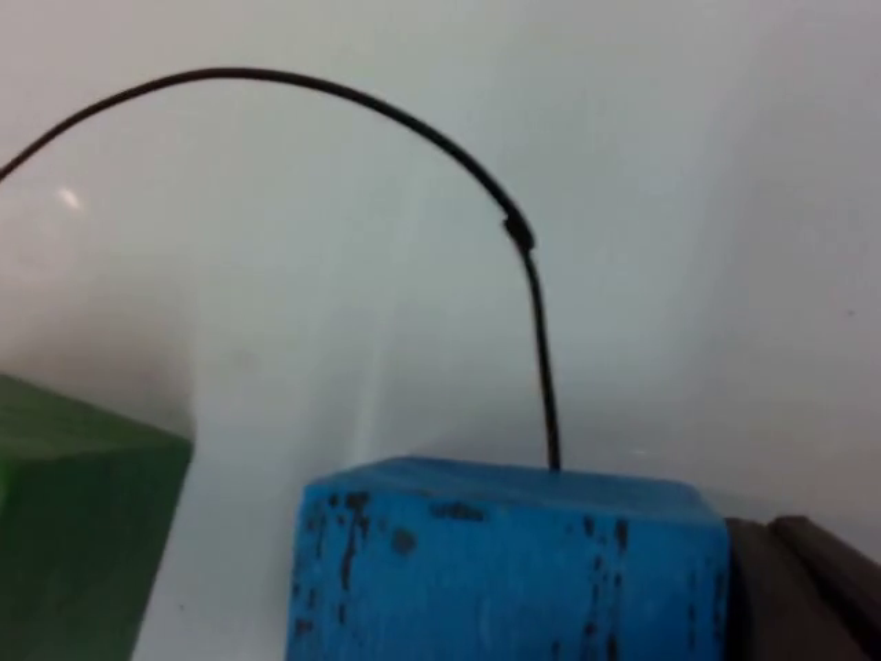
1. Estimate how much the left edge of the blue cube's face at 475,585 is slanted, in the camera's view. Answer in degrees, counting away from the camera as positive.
7
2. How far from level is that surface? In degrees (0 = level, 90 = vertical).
3 degrees
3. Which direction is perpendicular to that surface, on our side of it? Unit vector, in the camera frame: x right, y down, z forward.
x=-0.16, y=-0.17, z=-0.97
